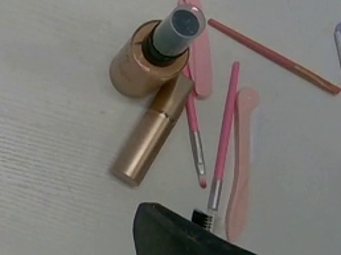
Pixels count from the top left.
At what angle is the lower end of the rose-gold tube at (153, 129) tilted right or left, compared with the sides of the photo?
Left by 31°.
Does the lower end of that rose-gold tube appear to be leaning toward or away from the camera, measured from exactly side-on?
Toward the camera.
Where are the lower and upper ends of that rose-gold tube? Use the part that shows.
(123, 180) and (185, 76)
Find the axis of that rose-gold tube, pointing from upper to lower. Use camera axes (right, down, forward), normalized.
x=-0.47, y=0.83, z=-0.30
